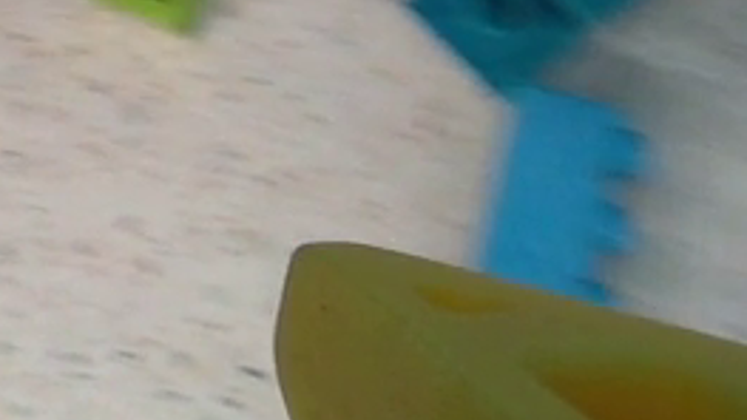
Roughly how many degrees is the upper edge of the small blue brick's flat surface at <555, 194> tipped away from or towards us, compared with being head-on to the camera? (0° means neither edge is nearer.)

away by 2 degrees

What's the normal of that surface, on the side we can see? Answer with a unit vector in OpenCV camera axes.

[-0.05, -0.01, -1.00]

